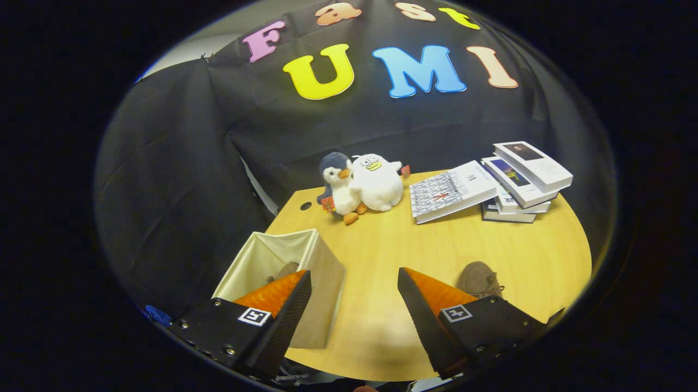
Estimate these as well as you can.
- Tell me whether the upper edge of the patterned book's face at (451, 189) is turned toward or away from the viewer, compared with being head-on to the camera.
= Away.
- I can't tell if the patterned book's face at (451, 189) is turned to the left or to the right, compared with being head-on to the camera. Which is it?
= Left.
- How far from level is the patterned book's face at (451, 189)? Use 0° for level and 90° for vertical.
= 16°.
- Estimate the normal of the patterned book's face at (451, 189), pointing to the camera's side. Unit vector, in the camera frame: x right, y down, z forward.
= (-0.57, -0.73, -0.38)
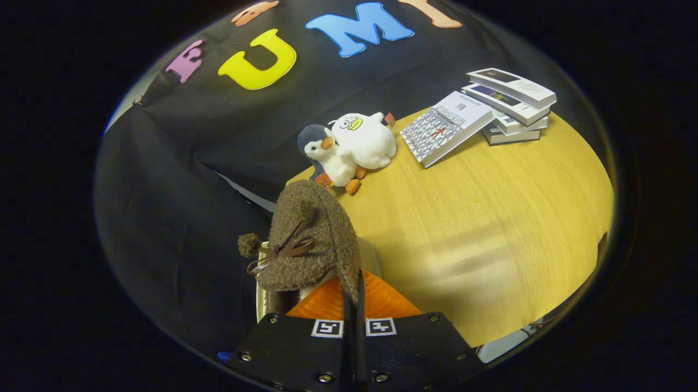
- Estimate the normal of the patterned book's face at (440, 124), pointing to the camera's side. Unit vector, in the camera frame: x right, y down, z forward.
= (-0.78, -0.37, -0.50)
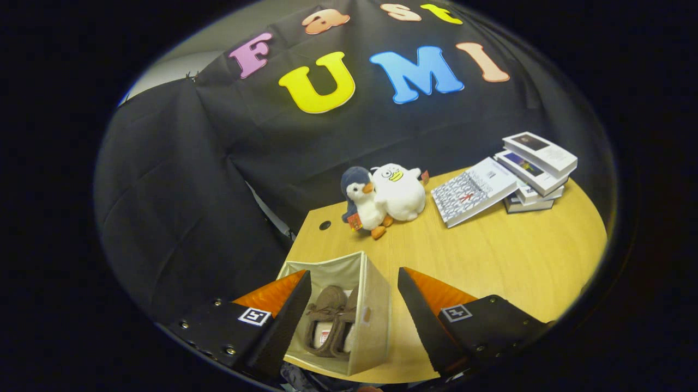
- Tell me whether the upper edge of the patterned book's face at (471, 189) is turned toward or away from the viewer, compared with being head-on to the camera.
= Away.
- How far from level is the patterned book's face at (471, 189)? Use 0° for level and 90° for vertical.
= 16°.
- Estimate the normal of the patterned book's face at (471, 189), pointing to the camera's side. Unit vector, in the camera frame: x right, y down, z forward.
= (-0.67, -0.67, -0.33)
